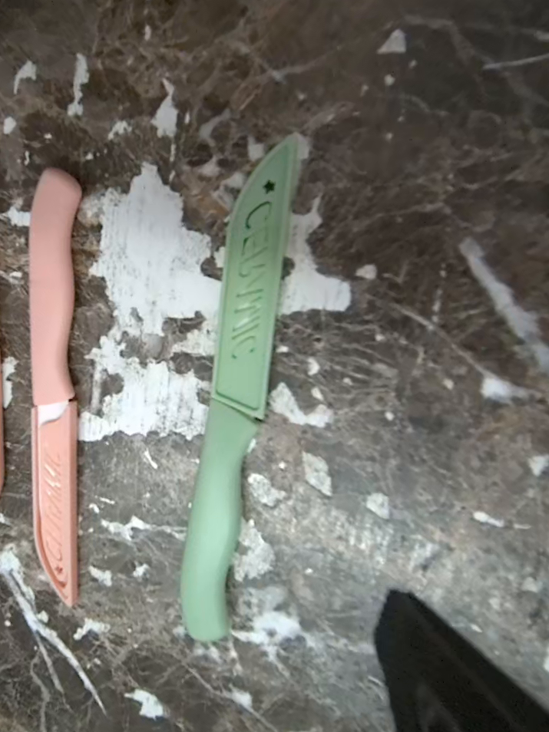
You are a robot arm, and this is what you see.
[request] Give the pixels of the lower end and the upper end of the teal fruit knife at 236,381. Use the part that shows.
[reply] 195,639 and 274,135
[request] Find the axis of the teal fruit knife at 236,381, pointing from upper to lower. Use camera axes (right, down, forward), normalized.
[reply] x=-0.18, y=0.96, z=0.21
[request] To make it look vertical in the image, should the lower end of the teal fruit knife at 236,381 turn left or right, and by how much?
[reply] Turn it 9 degrees right.
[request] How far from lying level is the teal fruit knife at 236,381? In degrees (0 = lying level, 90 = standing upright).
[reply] 2 degrees.
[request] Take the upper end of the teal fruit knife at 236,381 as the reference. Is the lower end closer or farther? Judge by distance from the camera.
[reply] Farther.
